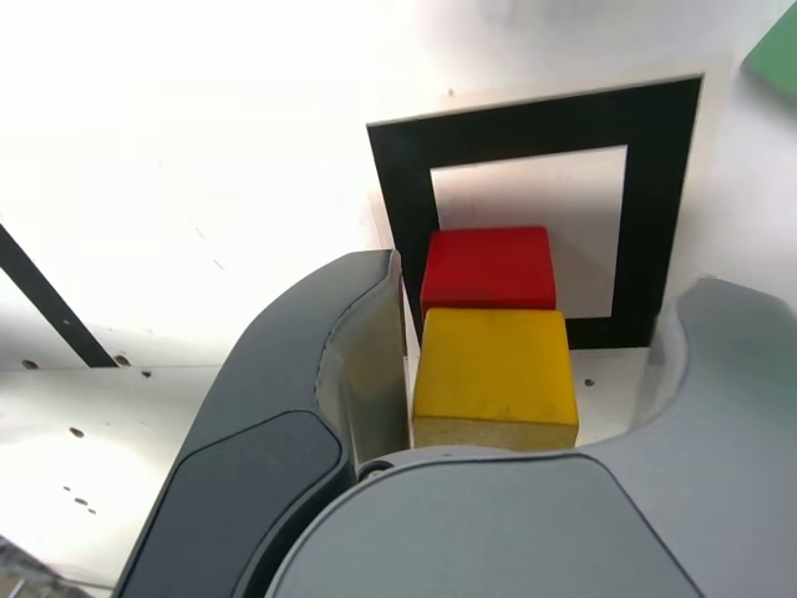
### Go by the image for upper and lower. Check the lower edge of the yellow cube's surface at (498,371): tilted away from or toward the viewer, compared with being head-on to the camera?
toward the viewer

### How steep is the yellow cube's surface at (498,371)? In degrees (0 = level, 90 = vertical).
85 degrees

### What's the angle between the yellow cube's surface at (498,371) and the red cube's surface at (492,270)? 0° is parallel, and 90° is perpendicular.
5 degrees

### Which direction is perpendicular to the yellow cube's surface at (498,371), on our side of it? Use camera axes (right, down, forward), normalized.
x=-0.15, y=-0.70, z=-0.69

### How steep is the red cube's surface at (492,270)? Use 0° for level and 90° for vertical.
89 degrees

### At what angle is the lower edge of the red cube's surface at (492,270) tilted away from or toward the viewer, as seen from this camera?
toward the viewer by 53 degrees

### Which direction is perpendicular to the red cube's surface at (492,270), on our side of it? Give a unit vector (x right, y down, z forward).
x=-0.14, y=-0.76, z=-0.63

